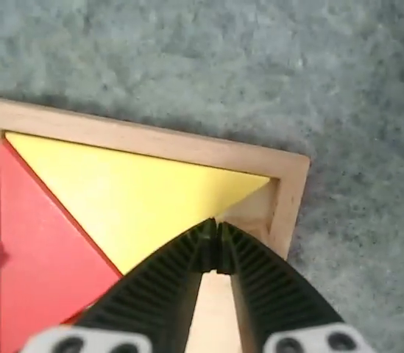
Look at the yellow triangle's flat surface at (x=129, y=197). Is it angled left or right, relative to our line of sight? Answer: left
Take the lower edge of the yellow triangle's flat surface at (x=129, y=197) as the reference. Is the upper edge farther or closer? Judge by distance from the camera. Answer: closer
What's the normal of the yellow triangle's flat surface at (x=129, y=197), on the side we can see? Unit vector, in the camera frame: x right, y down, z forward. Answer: (-0.10, 0.24, -0.97)
